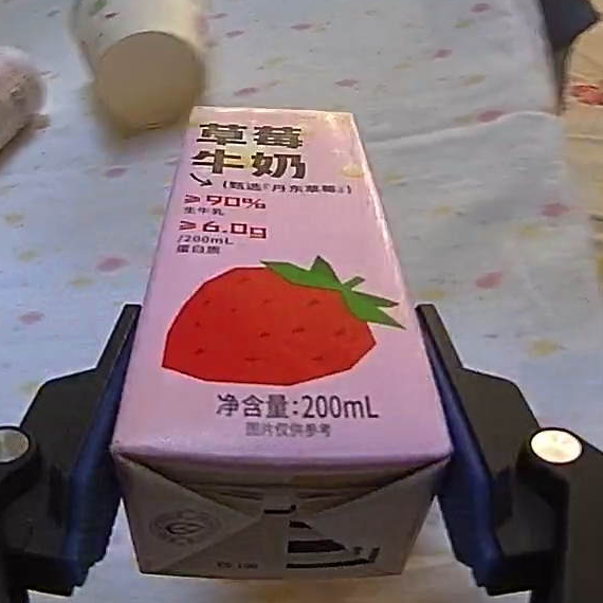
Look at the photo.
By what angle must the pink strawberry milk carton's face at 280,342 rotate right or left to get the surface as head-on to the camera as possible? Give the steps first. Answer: Normal (right, down, forward): [0.07, -0.73, -0.69]
Result: turn it left by 4 degrees
